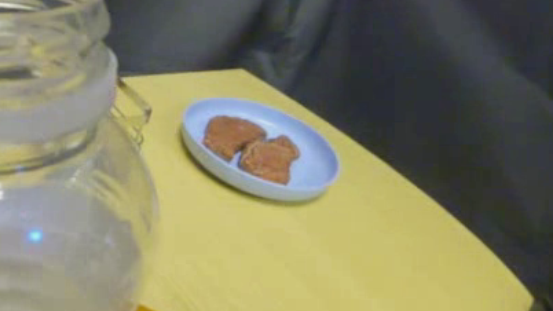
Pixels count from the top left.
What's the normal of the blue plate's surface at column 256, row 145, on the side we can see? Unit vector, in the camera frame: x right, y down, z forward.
[0.36, -0.78, -0.51]
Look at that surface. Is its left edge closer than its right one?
yes
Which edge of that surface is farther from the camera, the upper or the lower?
the upper edge
